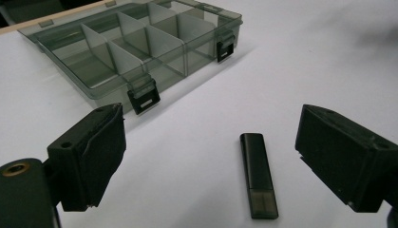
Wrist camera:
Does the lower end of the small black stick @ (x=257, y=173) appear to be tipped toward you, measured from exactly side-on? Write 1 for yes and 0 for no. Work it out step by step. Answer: Ends: lower (x=264, y=219); upper (x=250, y=132)
Axis, upper to lower (right, down, forward): (-0.04, 0.74, -0.67)
Result: 1
